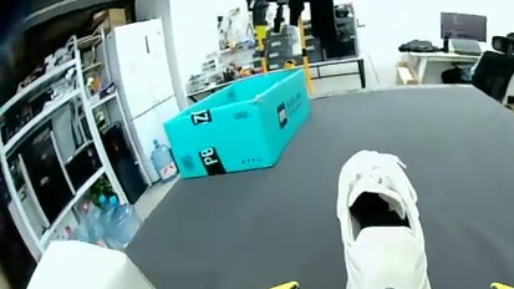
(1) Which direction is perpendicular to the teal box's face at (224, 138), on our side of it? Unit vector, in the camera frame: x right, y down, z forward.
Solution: [-0.35, 0.43, -0.83]
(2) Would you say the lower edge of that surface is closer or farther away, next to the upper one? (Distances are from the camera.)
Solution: farther away
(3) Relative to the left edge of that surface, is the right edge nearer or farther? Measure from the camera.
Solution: nearer
